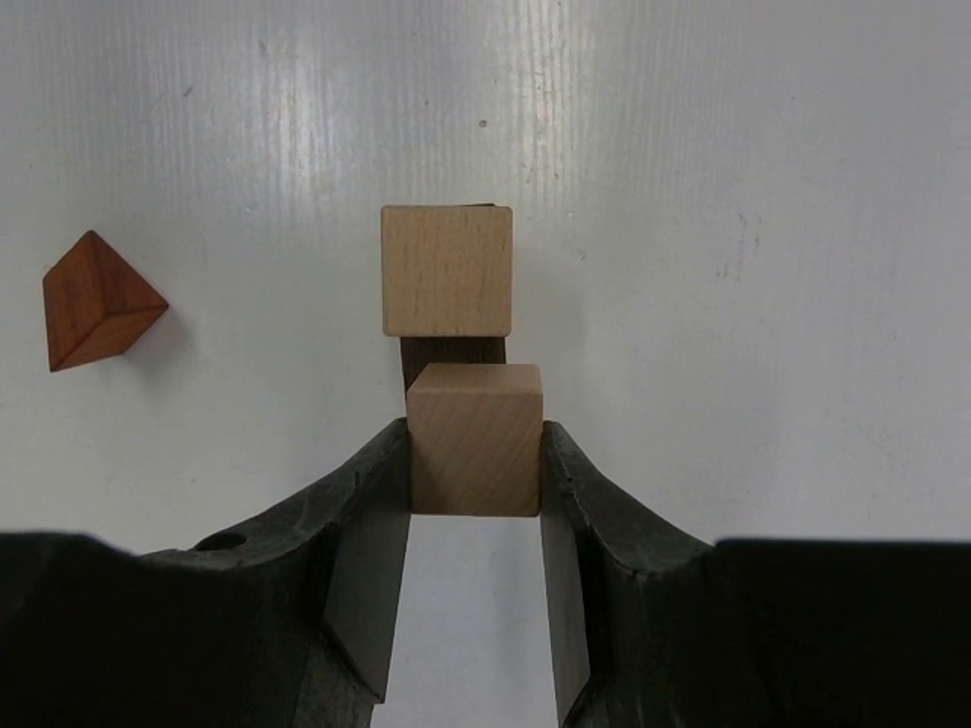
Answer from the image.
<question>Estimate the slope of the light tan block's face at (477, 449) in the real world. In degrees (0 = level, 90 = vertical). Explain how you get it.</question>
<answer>Normal (right, down, forward): x=-0.01, y=0.19, z=-0.98
Up: x=0.01, y=0.17, z=-0.99
Result: 2°</answer>
